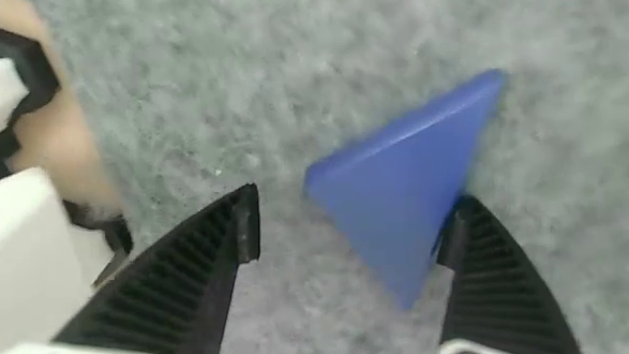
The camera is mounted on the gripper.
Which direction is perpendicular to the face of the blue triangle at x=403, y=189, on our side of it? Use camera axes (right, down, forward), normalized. [-0.10, 0.54, -0.83]
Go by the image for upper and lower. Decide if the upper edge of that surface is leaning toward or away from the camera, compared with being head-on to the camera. Toward.
